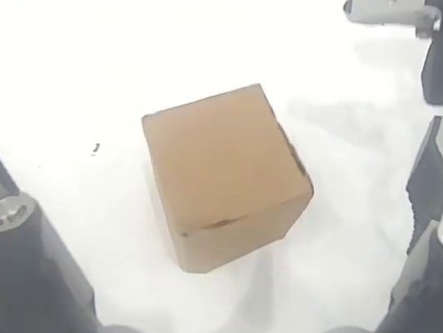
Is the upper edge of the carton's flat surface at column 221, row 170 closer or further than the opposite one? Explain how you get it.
Normal (right, down, forward): x=0.05, y=-0.37, z=-0.93
Result: Further
